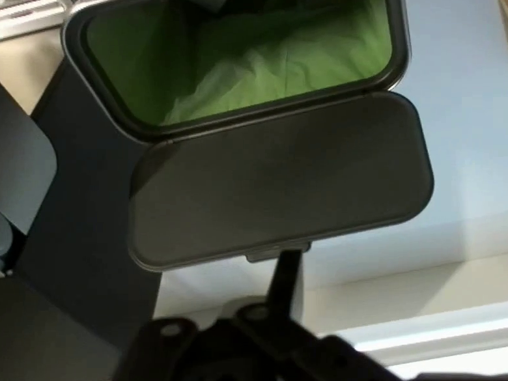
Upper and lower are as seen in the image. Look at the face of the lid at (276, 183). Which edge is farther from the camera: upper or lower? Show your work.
Normal (right, down, forward): (-0.35, -0.44, -0.83)
Result: Upper.
